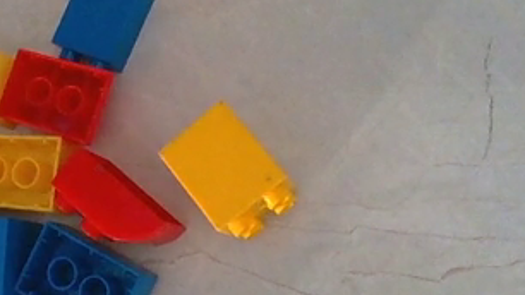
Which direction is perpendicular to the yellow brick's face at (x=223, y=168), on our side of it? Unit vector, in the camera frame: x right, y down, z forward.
(-0.15, -0.20, -0.97)
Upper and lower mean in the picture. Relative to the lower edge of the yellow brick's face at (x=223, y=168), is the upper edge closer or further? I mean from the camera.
Further.
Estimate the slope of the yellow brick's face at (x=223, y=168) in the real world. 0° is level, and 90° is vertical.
1 degree.
